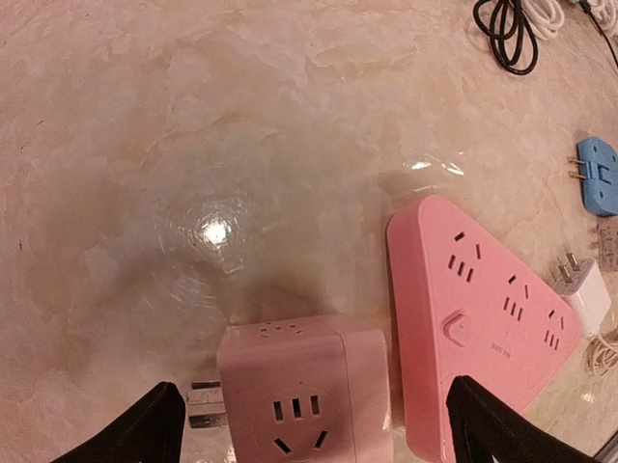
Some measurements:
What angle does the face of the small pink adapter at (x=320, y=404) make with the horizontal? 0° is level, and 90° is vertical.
2°.
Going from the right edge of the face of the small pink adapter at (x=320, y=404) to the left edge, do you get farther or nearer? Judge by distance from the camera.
Nearer.
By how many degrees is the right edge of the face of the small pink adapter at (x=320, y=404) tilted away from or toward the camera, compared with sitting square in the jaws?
Away by 10°.
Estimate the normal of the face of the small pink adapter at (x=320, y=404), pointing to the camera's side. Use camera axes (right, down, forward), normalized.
[0.17, -0.14, -0.98]
